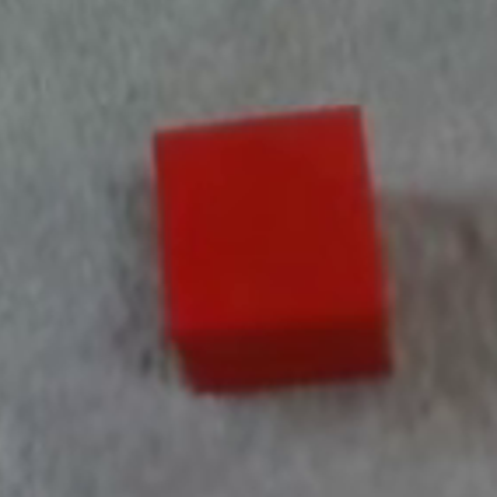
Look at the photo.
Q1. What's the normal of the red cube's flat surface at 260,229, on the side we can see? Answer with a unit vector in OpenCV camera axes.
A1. (-0.14, -0.35, -0.93)

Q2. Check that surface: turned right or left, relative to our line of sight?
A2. left

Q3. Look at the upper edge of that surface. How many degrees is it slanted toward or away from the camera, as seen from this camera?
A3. away from the camera by 21 degrees

